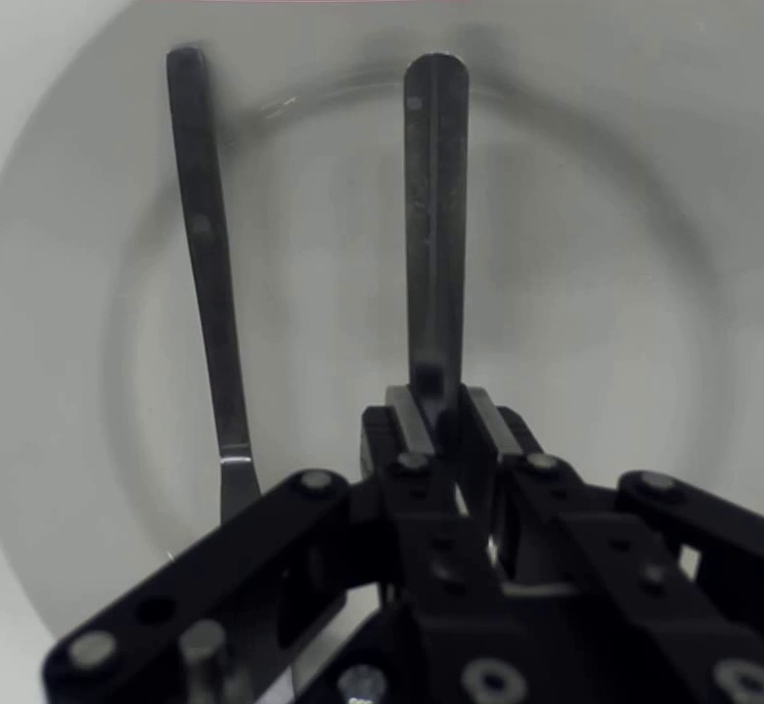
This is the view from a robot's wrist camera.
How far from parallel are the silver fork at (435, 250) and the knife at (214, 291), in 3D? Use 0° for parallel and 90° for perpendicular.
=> 7°.
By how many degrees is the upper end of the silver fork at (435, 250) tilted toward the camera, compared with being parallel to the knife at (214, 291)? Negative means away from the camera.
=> 1
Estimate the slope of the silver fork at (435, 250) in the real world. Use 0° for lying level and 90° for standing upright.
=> 1°.
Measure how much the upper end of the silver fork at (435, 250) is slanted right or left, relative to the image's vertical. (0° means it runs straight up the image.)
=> 0°.
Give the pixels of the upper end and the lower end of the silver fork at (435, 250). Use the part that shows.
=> (434, 53) and (435, 431)
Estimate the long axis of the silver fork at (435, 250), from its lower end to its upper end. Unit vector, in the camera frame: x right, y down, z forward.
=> x=-0.01, y=-0.99, z=-0.10
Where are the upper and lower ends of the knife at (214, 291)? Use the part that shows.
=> (180, 45) and (246, 520)
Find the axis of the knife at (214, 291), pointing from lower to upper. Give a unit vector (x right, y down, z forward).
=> x=-0.12, y=-0.99, z=-0.08
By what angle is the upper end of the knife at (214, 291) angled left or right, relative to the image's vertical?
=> Left by 8°.
